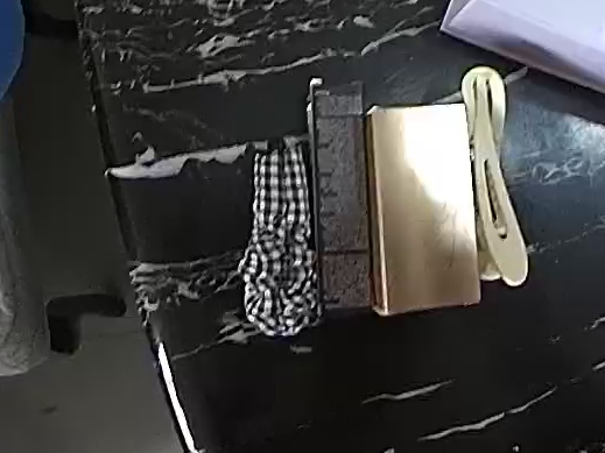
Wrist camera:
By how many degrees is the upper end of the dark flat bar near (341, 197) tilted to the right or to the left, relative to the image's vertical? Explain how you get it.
Ends: upper (337, 80); lower (345, 313)
Result: 2 degrees left
